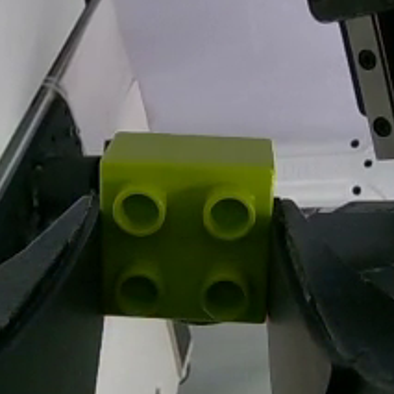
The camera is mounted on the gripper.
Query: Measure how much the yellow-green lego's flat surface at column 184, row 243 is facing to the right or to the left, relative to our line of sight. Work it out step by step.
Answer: Normal (right, down, forward): (-0.03, 0.35, -0.94)
Result: 3° left
